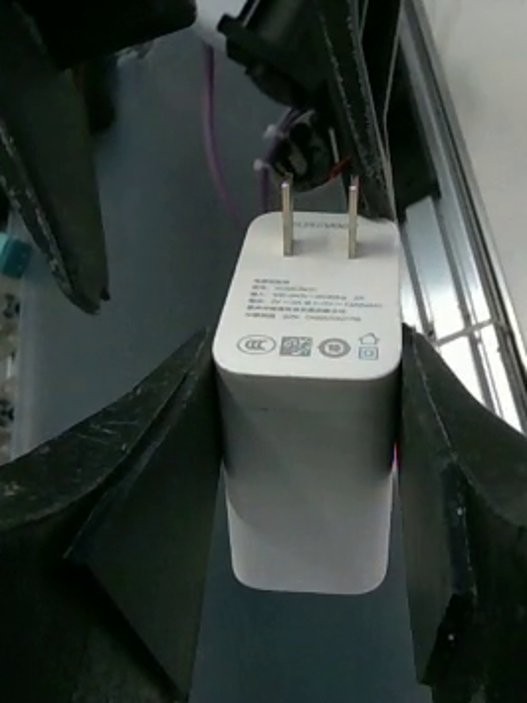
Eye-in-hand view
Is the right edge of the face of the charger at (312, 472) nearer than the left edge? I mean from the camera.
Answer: yep
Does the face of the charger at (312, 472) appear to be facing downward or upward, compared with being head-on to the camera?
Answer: downward
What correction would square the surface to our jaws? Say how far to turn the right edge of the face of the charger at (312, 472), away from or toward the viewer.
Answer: turn it away from the viewer by 4°
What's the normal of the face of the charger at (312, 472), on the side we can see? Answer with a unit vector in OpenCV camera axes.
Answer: x=-0.16, y=0.66, z=-0.74
